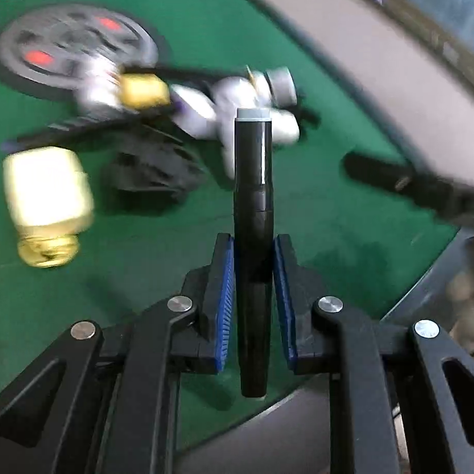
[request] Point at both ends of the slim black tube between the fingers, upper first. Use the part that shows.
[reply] x=254, y=108 and x=254, y=397
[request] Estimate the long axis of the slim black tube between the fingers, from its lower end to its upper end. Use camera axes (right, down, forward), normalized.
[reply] [-0.01, -0.98, -0.19]
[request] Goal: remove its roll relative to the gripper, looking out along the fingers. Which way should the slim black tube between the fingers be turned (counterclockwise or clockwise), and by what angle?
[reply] turn it 1° clockwise
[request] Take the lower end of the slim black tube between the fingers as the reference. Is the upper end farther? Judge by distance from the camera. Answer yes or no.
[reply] no
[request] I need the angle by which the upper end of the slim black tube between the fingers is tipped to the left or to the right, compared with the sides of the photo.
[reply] 0°
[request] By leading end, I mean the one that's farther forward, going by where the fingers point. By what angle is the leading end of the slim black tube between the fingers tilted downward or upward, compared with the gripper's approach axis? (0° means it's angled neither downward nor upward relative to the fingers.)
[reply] 72° upward
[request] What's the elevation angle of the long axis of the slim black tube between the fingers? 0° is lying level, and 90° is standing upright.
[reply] 38°
